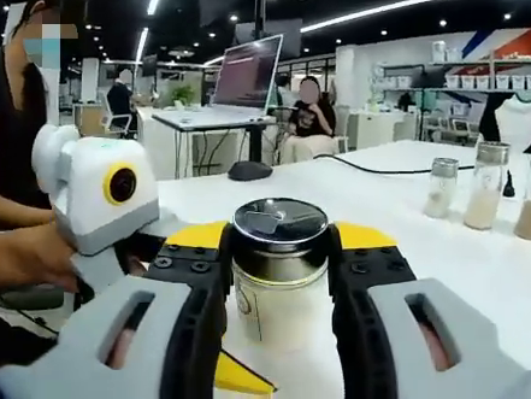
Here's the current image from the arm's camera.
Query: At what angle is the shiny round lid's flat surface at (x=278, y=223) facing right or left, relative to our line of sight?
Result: 4 degrees right.
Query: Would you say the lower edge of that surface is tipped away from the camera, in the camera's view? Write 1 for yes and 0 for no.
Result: 0
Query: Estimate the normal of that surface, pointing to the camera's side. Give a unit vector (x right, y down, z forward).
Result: x=0.02, y=-0.88, z=-0.47
